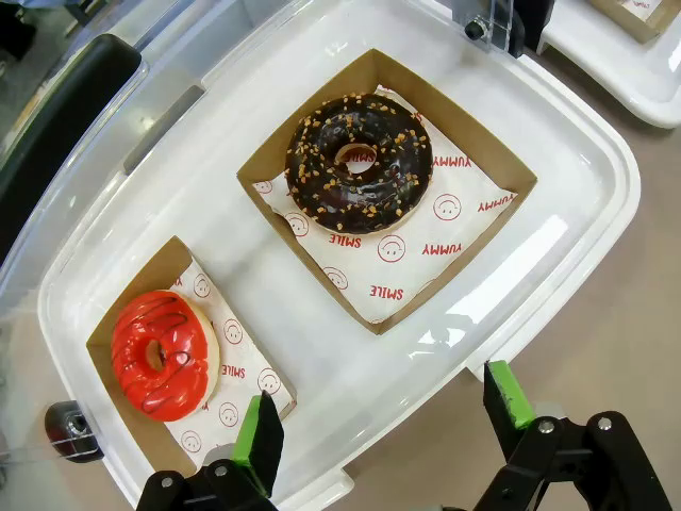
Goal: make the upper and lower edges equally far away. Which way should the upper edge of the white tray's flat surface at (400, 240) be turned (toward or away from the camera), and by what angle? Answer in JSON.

{"turn": "toward", "degrees": 8}

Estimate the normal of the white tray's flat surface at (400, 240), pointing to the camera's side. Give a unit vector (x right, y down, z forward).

x=-0.26, y=-0.10, z=-0.96

